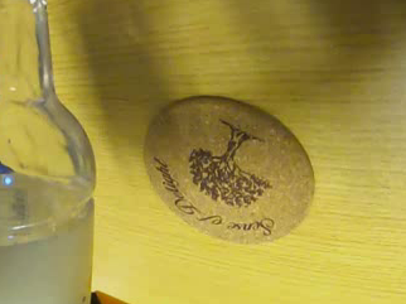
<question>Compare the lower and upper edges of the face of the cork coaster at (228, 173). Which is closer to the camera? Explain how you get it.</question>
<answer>Normal (right, down, forward): x=-0.46, y=0.55, z=-0.70
Result: The upper edge.</answer>
